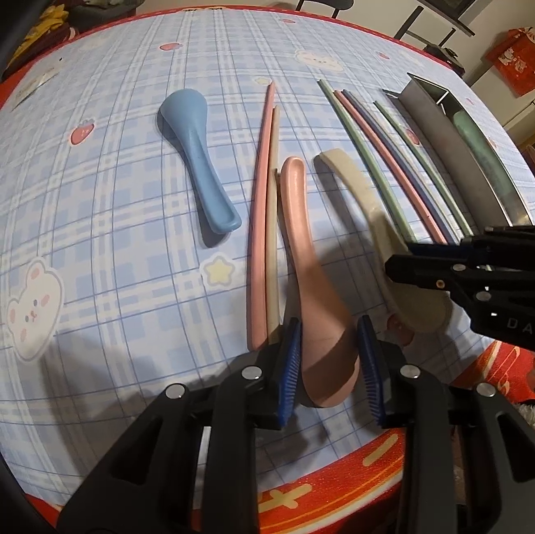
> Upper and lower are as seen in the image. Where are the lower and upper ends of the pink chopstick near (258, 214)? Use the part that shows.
(258, 350) and (272, 81)
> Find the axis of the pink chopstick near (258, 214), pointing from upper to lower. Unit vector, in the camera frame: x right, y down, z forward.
(0.00, 0.95, -0.32)
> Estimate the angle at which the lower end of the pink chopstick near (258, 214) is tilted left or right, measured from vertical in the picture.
left by 3 degrees
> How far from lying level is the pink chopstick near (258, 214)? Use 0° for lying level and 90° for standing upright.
1 degree
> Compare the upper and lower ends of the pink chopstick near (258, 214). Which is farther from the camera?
the upper end
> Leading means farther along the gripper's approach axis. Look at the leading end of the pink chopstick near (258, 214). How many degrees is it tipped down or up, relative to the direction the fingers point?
up by 56 degrees
